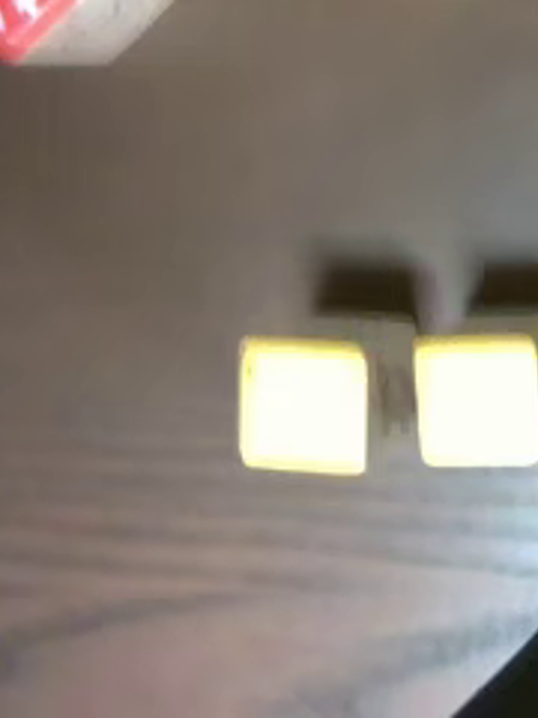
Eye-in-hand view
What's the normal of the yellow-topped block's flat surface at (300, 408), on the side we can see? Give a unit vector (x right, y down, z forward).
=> (-0.49, 0.21, -0.85)
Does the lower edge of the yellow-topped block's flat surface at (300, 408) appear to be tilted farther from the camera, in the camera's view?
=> yes
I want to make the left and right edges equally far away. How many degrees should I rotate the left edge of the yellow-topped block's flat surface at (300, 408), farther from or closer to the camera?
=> turn it 29° closer to the camera
